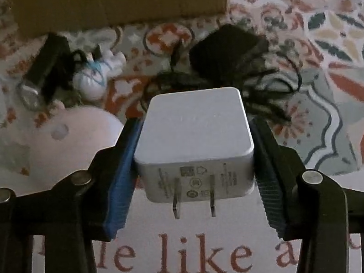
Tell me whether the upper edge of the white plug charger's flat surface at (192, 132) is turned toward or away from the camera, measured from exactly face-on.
away from the camera

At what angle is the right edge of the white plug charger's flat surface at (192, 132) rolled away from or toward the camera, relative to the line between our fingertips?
6° toward the camera

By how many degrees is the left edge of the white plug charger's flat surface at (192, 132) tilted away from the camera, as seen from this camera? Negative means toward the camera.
8

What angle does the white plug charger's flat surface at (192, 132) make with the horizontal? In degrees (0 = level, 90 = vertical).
13°

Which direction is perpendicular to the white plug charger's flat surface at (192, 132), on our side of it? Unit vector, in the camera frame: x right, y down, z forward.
(-0.12, -0.69, -0.72)

